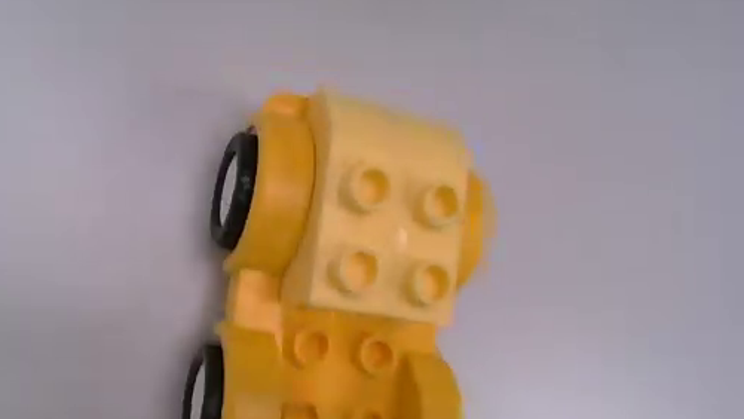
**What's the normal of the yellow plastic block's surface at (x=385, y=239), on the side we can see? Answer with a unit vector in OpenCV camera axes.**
[0.51, -0.07, -0.86]

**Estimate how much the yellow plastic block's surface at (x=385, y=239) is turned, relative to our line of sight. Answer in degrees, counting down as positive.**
-2

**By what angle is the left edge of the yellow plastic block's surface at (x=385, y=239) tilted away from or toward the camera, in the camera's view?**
32 degrees toward

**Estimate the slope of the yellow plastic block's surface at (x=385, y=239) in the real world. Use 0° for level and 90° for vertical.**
4 degrees

